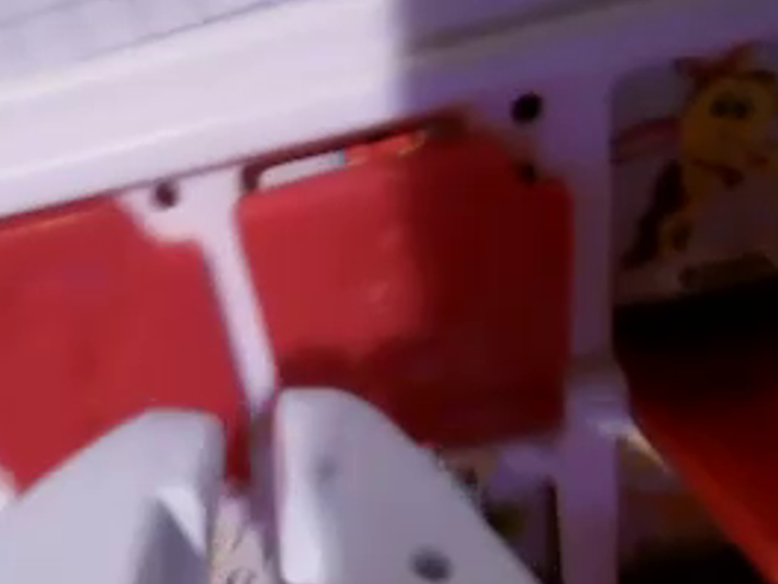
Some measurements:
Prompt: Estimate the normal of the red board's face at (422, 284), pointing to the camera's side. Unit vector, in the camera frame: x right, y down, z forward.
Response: [0.13, 0.58, -0.80]

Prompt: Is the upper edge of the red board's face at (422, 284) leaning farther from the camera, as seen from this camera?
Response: no

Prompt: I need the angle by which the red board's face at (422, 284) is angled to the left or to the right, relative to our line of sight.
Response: 11° to the right

